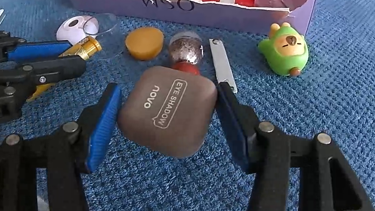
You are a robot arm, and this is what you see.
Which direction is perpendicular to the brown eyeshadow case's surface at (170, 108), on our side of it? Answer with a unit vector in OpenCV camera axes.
x=-0.06, y=-0.41, z=-0.91
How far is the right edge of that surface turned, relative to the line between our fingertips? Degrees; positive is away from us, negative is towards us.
-8
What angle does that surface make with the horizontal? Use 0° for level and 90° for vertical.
8°
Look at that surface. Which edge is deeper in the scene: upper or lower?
The upper edge
